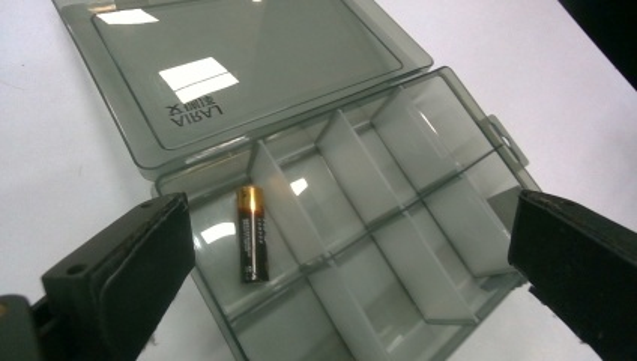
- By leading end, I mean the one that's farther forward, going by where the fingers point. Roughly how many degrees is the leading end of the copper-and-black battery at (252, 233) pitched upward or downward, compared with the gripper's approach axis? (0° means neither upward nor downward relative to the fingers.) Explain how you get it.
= Ends: upper (249, 185); lower (255, 282)
Axis, lower to upper (right, down, forward): x=-0.11, y=-0.96, z=0.27
Fingers: x=0.00, y=-0.30, z=0.95
Result: Up by 57°
